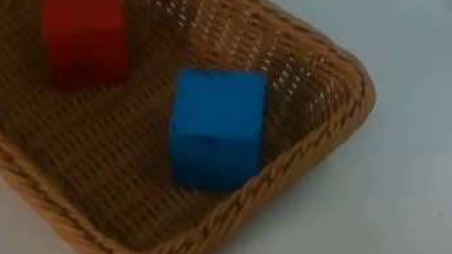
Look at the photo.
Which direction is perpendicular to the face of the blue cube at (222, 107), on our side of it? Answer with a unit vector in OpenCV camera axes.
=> [0.00, -0.62, -0.78]
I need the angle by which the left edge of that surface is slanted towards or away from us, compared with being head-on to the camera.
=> 0°
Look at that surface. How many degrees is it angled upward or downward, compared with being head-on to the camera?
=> 40° up
